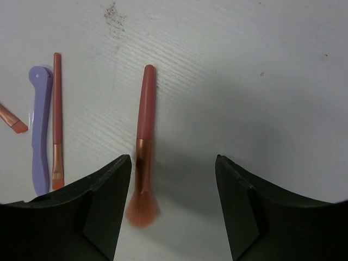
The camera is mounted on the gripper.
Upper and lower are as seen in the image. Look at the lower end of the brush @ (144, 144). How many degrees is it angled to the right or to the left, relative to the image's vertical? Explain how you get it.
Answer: Ends: lower (139, 228); upper (150, 64)
Result: 4° left
